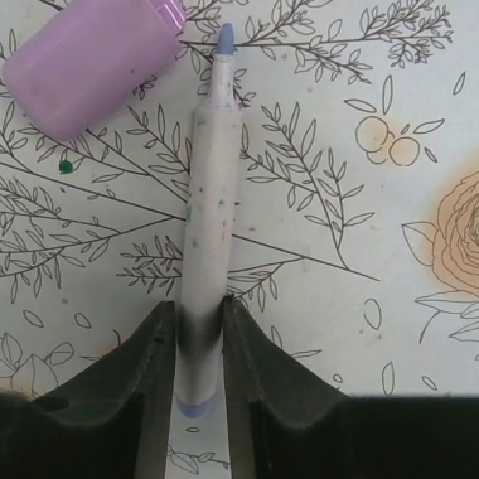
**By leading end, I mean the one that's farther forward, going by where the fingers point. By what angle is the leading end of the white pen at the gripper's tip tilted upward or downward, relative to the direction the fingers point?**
58 deg upward

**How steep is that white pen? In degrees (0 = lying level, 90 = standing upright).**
1 deg

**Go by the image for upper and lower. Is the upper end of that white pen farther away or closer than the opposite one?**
Closer

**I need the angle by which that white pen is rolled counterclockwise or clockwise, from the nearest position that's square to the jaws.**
5 deg clockwise

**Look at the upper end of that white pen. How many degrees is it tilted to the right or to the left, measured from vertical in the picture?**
4 deg to the right

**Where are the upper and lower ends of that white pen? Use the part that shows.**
<224, 24> and <194, 417>

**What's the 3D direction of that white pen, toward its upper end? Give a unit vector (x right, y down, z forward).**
(0.09, -0.95, -0.28)

